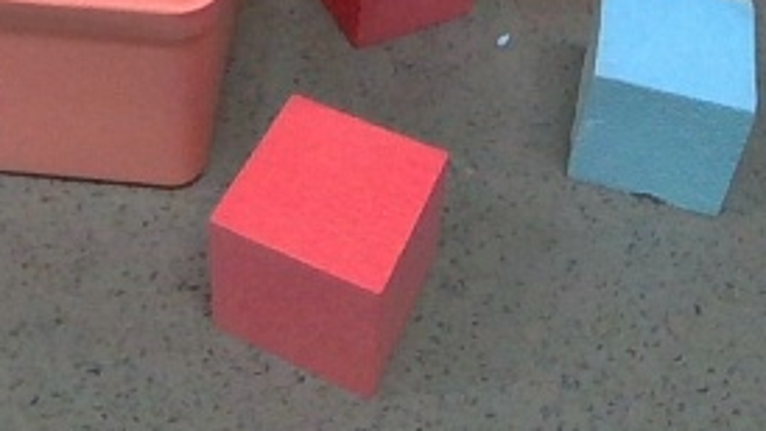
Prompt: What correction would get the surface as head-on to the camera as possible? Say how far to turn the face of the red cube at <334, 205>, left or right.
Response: Turn it 4 degrees left

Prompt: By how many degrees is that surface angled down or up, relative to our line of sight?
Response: 37 degrees up

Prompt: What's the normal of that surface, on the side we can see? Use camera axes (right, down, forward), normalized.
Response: (0.09, -0.59, -0.80)

